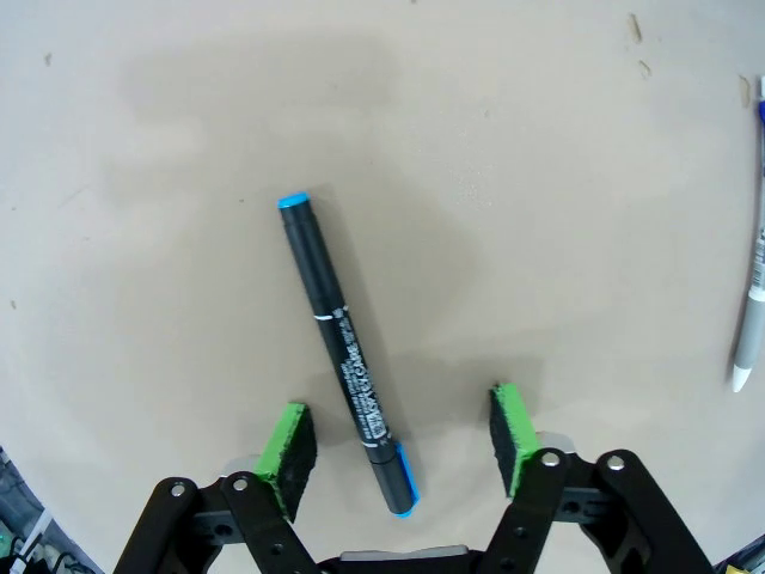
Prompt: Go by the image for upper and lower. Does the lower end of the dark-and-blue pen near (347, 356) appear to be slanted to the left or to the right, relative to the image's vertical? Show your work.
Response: Ends: lower (410, 514); upper (288, 196)
Result: right

